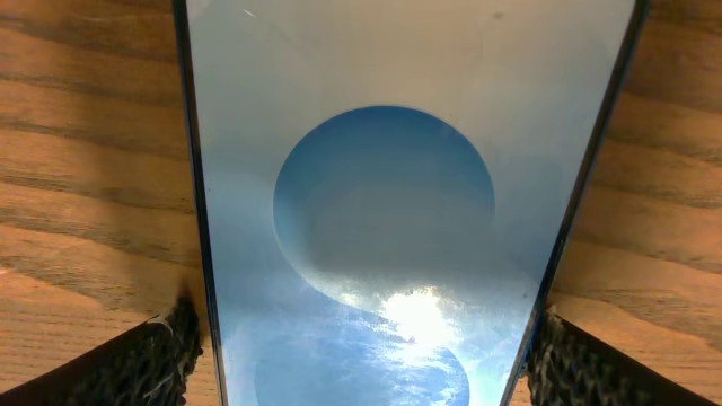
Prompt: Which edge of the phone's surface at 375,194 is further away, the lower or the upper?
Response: Lower.

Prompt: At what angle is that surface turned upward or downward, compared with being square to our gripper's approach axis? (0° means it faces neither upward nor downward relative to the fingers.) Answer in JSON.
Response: {"direction": "up", "degrees": 2}

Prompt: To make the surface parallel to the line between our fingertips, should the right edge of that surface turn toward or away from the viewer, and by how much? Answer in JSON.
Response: {"turn": "none", "degrees": 0}

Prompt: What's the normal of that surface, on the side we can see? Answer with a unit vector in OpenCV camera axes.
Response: [-0.01, 0.41, -0.91]

